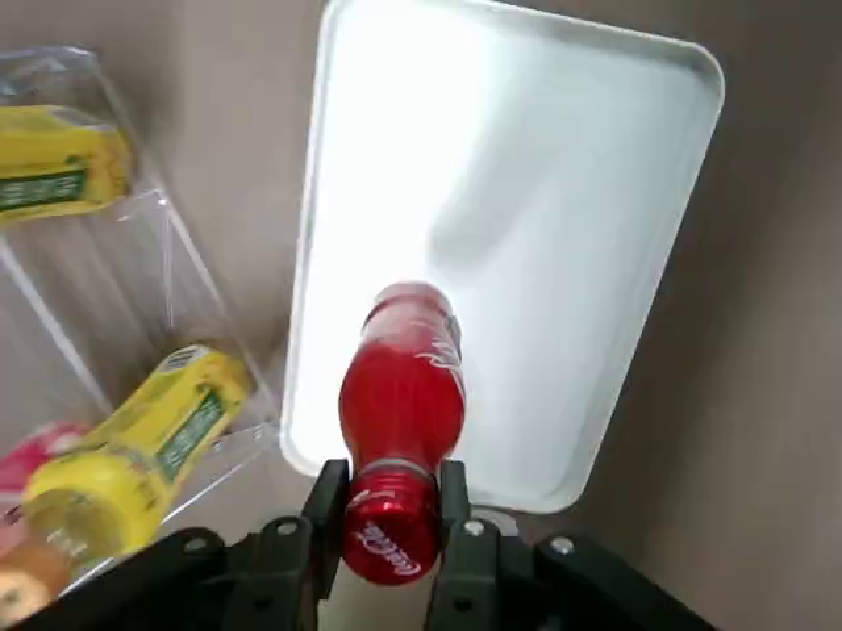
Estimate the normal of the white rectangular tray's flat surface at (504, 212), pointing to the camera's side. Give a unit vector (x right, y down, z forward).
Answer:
x=-0.04, y=0.34, z=-0.94
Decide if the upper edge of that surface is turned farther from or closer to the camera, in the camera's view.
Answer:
closer
